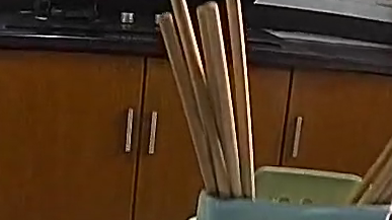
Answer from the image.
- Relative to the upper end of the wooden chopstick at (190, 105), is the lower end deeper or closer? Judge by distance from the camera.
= Deeper.
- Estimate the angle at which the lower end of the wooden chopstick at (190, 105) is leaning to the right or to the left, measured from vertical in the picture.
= 15 deg right.
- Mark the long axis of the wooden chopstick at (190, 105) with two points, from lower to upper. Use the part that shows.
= (214, 196) and (164, 14)
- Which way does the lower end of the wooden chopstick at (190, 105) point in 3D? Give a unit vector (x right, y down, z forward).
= [0.23, 0.86, 0.46]
